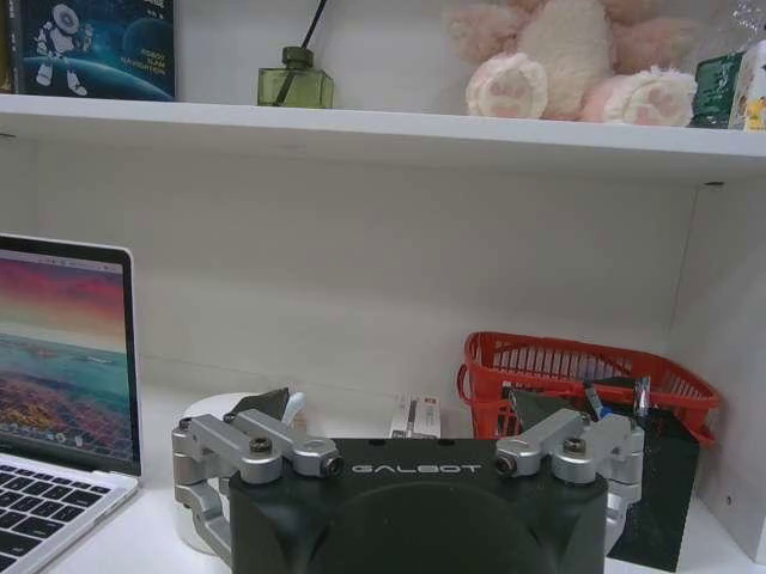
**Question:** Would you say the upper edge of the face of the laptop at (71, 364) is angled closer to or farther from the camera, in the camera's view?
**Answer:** closer

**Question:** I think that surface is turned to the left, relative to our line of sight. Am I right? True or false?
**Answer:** true

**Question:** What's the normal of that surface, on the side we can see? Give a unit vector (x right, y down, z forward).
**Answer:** x=-0.19, y=0.20, z=-0.96

